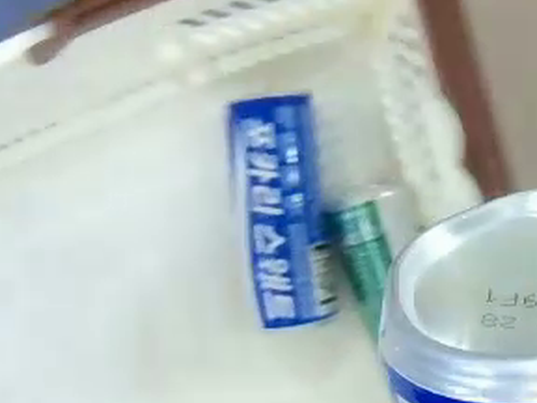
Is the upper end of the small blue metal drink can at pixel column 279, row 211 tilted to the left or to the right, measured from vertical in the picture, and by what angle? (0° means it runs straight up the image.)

8 degrees left

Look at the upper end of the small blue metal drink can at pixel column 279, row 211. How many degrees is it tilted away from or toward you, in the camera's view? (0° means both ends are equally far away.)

2 degrees toward

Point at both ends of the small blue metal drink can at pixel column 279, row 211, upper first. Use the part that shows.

column 266, row 97 and column 297, row 325

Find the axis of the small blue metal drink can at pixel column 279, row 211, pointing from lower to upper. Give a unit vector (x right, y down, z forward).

(-0.14, -0.99, -0.01)

